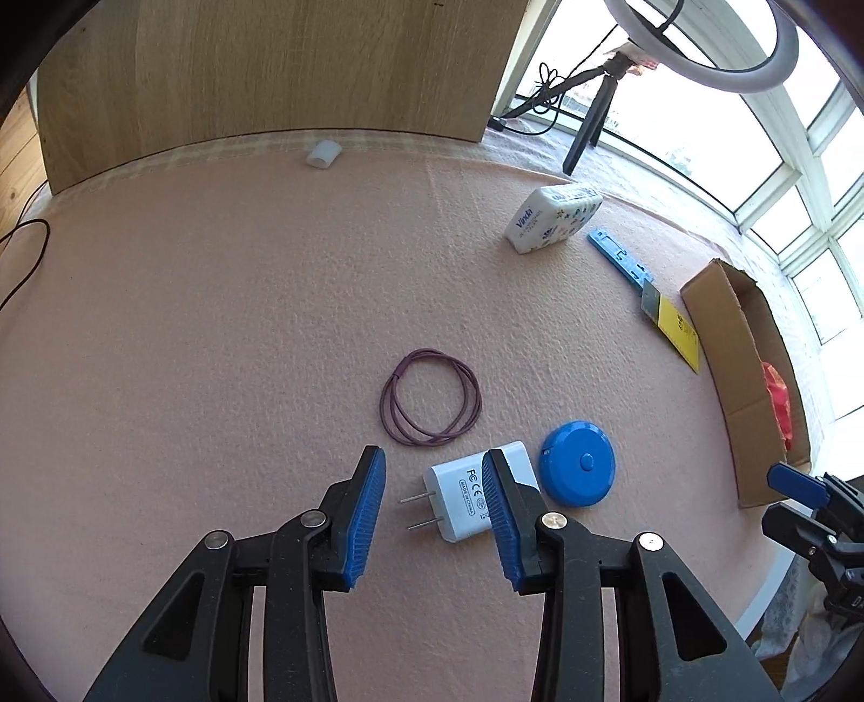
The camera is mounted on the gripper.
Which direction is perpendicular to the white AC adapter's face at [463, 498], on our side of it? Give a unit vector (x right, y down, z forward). [0.25, -0.45, -0.86]
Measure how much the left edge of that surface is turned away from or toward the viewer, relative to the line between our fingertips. 14° toward the viewer
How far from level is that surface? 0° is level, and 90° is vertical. 1°
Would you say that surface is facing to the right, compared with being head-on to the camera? yes
